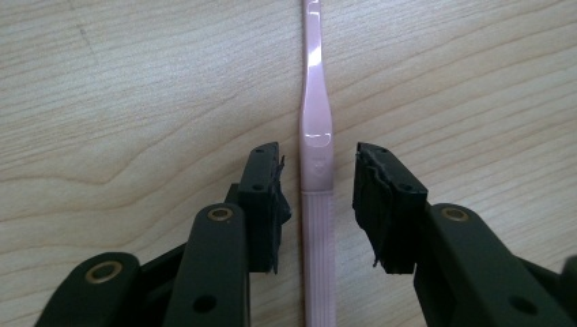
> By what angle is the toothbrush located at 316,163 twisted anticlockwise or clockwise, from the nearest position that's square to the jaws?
2° anticlockwise
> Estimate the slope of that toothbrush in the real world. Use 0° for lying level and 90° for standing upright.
2°
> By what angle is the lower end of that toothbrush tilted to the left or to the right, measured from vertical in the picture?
1° right
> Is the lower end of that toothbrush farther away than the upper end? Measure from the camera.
yes
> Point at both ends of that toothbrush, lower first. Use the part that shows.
320,326 and 312,0
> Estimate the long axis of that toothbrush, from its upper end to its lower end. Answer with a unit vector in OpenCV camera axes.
[0.03, 0.99, 0.12]
